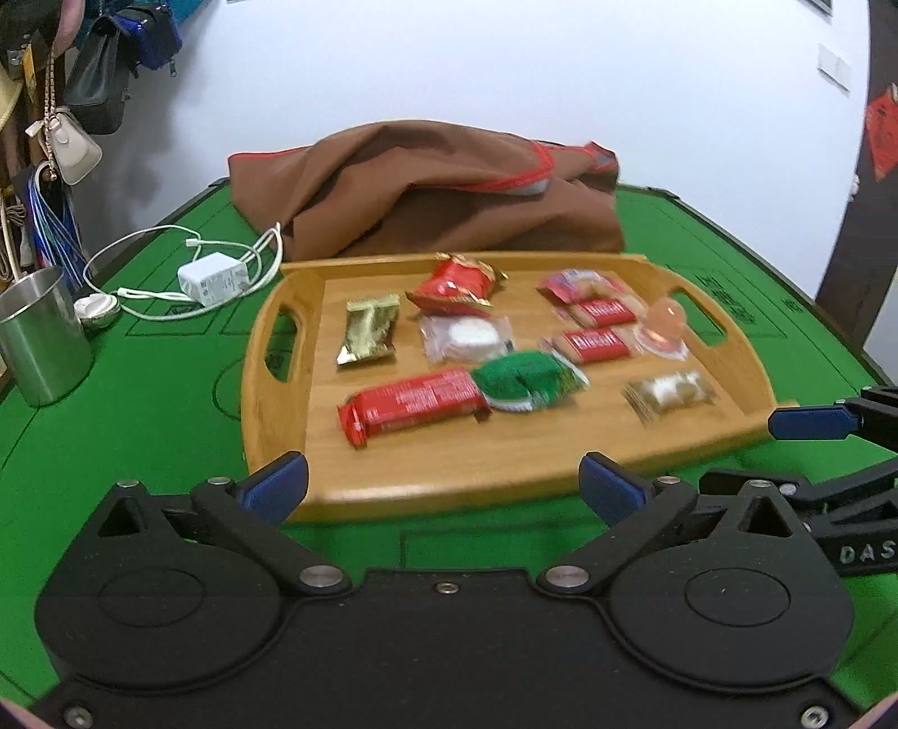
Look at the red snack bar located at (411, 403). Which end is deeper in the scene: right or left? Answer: Right.
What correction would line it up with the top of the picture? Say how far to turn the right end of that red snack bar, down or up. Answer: Turn it 15° down.
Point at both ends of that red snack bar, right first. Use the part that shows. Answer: (483, 384) and (340, 421)
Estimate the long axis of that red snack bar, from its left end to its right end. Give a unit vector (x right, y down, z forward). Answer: [0.93, -0.23, 0.28]
